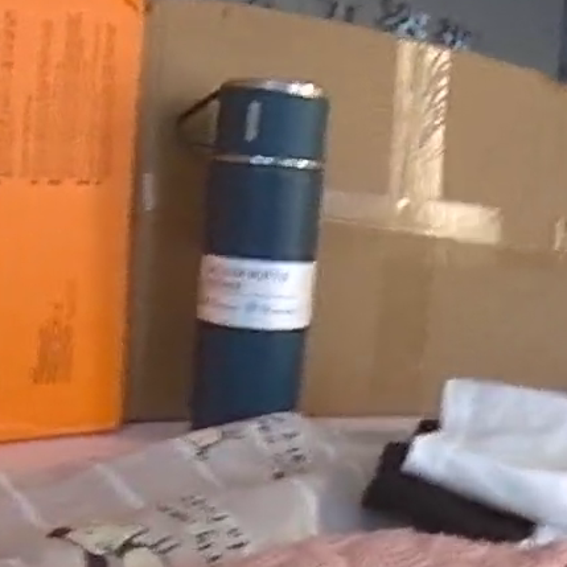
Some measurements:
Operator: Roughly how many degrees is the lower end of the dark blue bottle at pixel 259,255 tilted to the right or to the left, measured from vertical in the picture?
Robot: left by 5 degrees
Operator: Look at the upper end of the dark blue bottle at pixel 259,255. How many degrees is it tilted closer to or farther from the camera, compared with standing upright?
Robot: closer by 3 degrees
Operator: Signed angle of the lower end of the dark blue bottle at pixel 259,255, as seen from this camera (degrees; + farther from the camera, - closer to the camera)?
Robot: 5
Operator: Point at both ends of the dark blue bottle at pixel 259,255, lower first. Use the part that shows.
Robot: 243,433 and 276,80
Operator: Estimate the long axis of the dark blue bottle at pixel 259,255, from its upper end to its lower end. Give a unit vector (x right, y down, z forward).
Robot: [-0.10, 0.99, 0.11]
